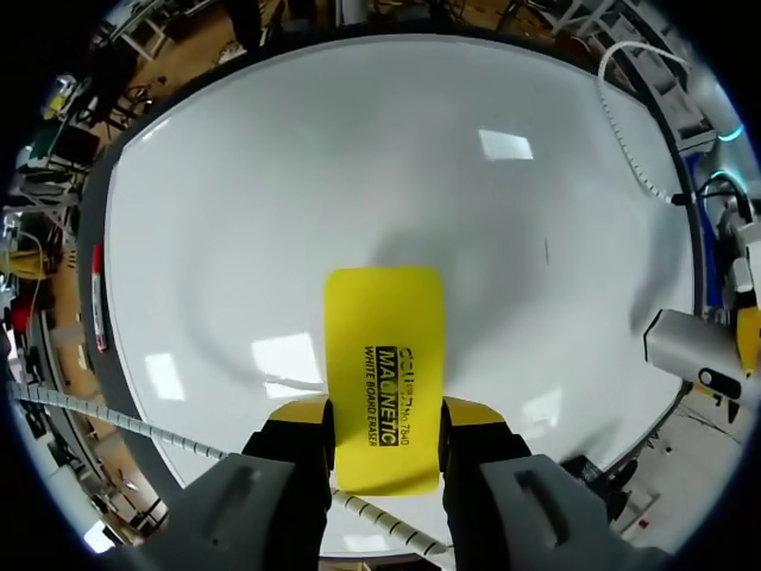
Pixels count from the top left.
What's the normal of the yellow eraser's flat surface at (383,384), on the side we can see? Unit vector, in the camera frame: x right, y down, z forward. (-0.04, -0.09, -0.99)
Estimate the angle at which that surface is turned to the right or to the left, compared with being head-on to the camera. 2 deg to the left
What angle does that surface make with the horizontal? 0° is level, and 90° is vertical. 8 deg
